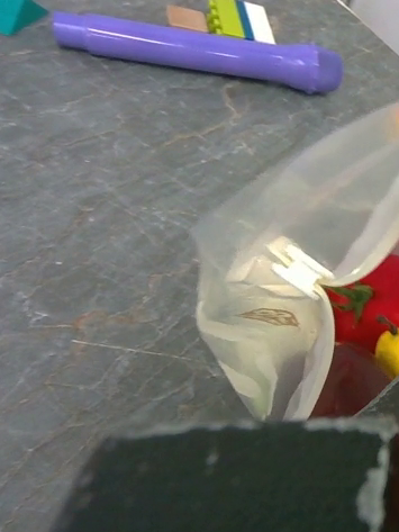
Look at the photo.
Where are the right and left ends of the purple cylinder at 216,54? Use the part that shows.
342,73 and 52,27
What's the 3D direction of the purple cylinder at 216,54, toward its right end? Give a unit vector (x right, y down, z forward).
x=1.00, y=-0.06, z=0.04
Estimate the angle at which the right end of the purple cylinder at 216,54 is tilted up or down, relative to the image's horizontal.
down by 9 deg
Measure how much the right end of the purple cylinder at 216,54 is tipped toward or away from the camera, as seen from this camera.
away from the camera by 5 deg
